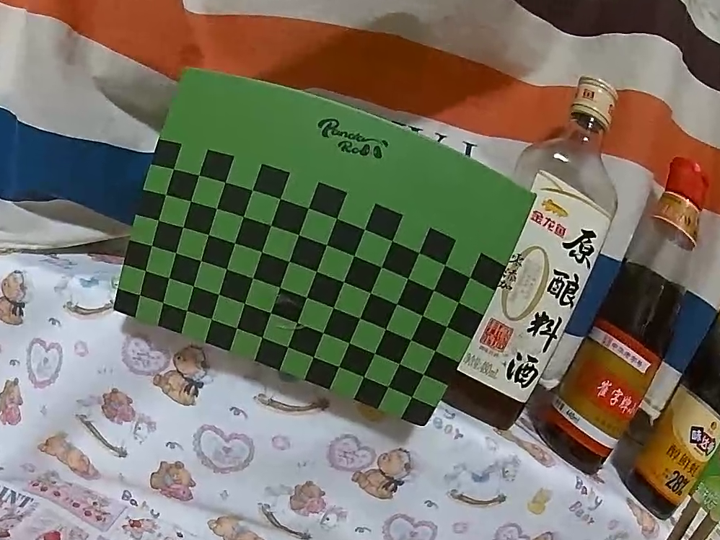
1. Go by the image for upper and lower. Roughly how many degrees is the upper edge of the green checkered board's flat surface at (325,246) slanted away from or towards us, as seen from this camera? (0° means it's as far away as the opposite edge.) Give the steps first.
Normal (right, down, forward): [0.03, 0.13, -0.99]
Result: 5 deg towards
